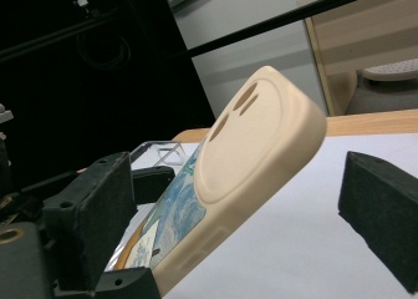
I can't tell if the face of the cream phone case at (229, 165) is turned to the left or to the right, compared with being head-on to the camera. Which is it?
To the left.
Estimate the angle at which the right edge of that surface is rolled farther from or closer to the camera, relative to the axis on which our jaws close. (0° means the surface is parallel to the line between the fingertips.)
Closer to the camera by 52 degrees.
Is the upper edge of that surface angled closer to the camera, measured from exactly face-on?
No.
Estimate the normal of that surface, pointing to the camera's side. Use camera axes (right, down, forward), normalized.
(-0.79, -0.53, -0.30)
